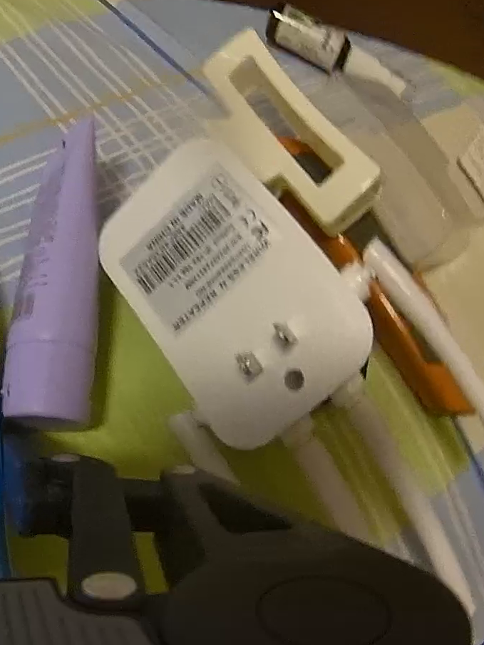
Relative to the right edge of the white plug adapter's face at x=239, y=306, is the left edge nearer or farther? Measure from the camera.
Farther
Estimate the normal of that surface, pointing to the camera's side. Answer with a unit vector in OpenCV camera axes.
(-0.23, -0.03, -0.97)
